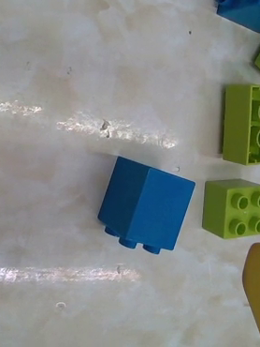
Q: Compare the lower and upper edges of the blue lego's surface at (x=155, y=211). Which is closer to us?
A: The upper edge.
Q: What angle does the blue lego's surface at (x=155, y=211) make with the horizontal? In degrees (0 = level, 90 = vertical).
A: 2°.
